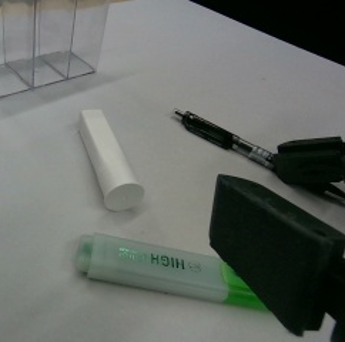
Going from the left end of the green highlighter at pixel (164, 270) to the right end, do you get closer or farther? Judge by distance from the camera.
farther
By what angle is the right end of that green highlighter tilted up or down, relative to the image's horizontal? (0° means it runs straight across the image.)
down by 12°
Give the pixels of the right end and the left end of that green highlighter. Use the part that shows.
(266, 292) and (78, 251)
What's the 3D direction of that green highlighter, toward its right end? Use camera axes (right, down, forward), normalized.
[0.95, 0.21, 0.25]
